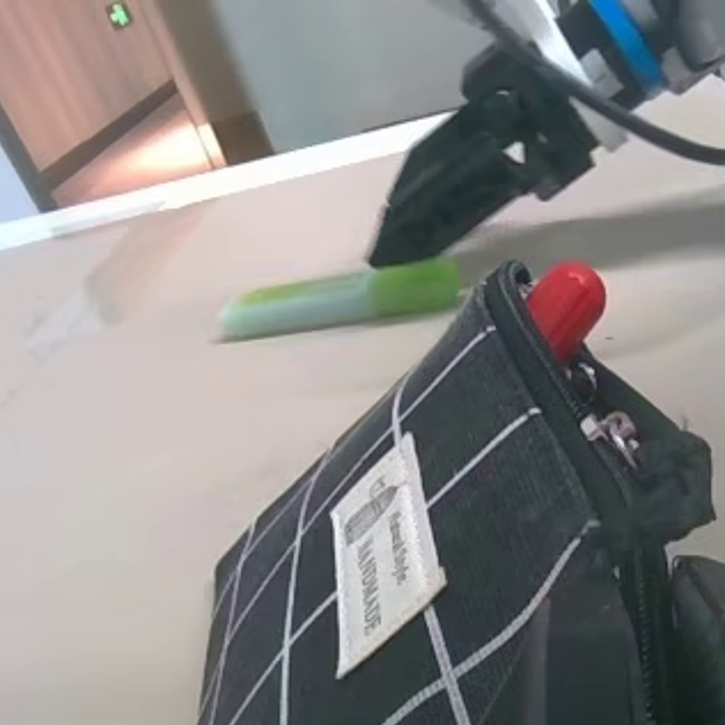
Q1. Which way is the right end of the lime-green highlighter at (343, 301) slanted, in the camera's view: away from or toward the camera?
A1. toward the camera

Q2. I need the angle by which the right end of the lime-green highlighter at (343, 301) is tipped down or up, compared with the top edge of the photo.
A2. 9 deg up

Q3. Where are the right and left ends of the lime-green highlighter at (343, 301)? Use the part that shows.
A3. (461, 282) and (220, 321)

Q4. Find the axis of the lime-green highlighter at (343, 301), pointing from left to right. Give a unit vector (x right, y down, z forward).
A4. (0.85, -0.13, -0.52)

